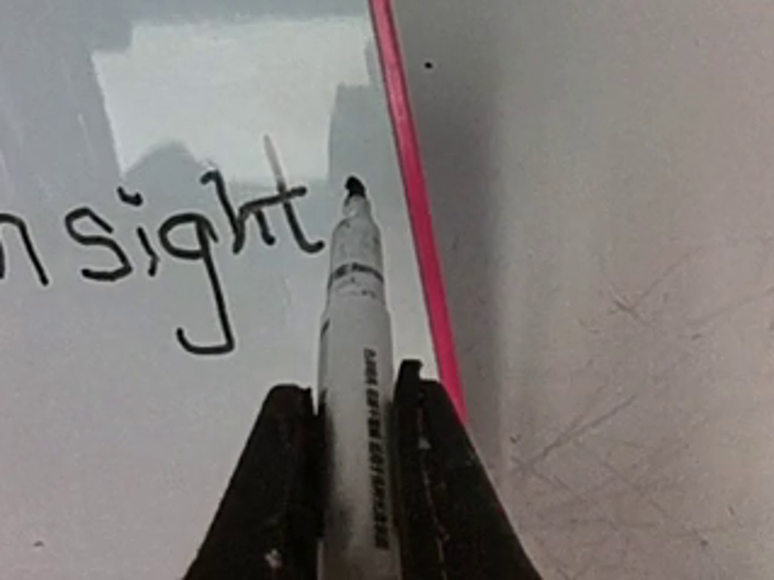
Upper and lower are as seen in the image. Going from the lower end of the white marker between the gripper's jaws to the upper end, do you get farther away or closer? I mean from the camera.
farther away

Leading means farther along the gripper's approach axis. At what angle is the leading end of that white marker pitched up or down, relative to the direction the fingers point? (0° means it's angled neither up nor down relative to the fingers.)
down by 15 degrees

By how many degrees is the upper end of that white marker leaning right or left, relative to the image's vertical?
0 degrees

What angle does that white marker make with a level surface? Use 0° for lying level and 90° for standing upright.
25 degrees

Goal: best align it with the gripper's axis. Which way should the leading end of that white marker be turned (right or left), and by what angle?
0 degrees

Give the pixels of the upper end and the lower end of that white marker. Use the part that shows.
(357, 178) and (357, 579)

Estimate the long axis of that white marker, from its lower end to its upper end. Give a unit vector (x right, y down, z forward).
x=-0.03, y=-0.52, z=0.85

